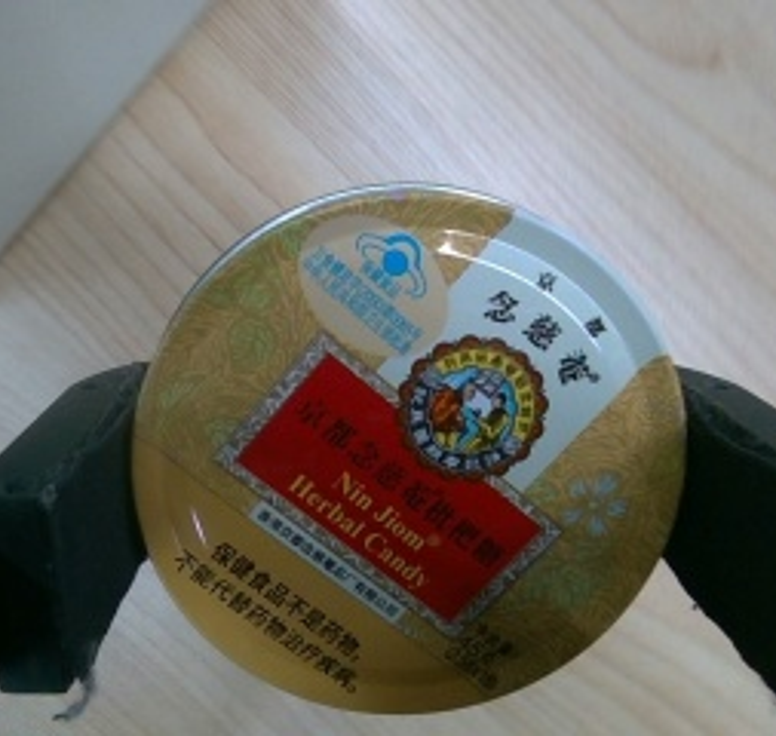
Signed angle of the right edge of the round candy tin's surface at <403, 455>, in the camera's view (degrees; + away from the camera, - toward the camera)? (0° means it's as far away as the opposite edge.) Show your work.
Normal (right, down, forward): x=0.08, y=0.22, z=-0.97
Result: 6

